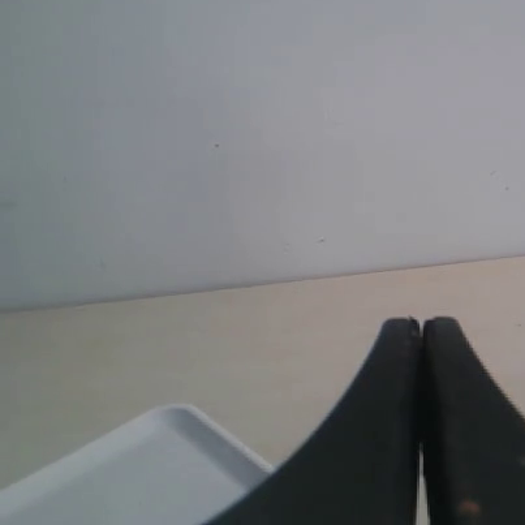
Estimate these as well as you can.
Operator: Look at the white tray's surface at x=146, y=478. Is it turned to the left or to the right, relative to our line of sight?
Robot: left
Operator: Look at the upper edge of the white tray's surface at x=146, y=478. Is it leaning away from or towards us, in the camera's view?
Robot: away
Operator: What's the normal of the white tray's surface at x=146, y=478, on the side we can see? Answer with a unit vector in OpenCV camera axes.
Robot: [-0.19, -0.90, -0.39]
